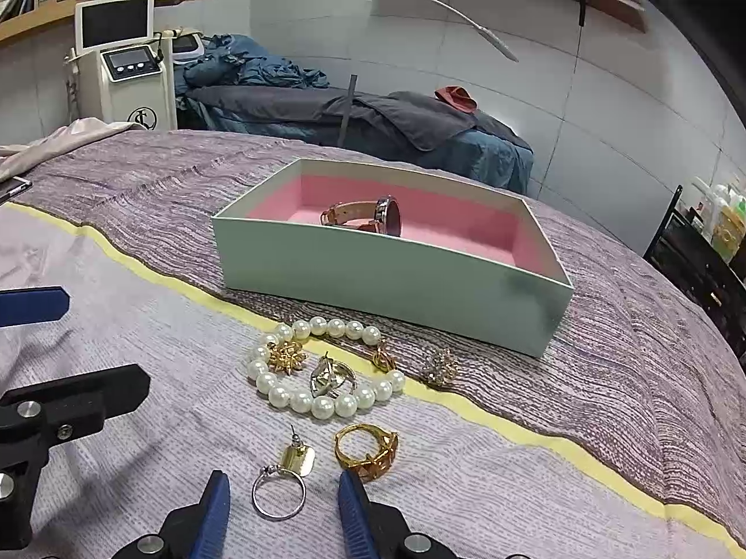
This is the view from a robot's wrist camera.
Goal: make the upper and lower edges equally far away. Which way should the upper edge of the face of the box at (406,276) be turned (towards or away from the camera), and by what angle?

turn it away from the camera by 30°

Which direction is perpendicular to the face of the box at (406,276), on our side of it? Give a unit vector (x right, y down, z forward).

(-0.18, 0.50, -0.85)

